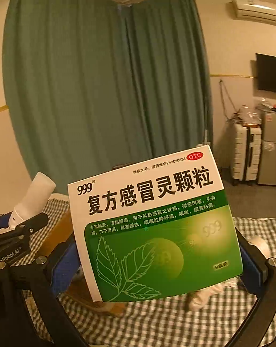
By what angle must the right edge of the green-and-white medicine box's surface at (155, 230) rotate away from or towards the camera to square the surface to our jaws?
turn it 6 degrees away from the camera

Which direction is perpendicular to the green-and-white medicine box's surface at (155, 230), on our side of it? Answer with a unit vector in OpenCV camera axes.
[-0.22, -0.33, -0.92]

